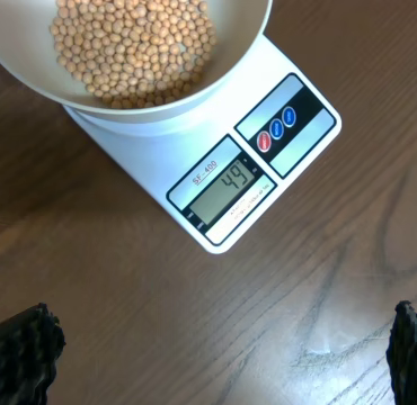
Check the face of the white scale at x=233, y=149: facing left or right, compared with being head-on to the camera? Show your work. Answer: Normal (right, down, forward): [0.13, -0.04, -0.99]
Result: right
